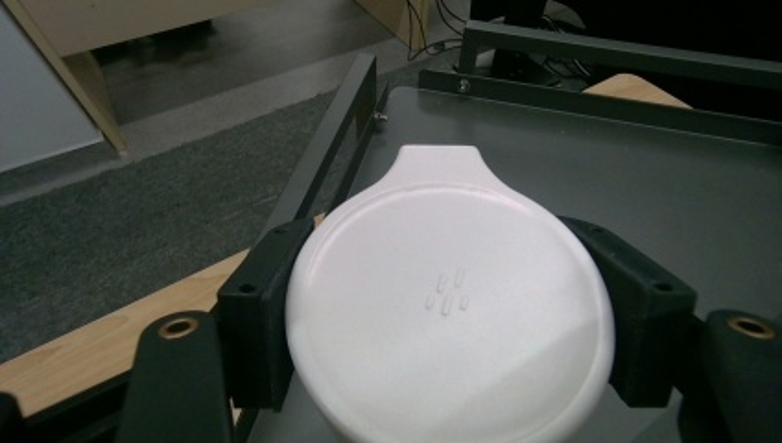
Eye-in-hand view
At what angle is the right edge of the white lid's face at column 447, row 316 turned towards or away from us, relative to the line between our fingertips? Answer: 1° towards
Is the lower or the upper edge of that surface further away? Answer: Upper
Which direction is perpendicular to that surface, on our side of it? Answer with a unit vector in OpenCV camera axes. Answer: x=-0.03, y=-0.54, z=-0.84
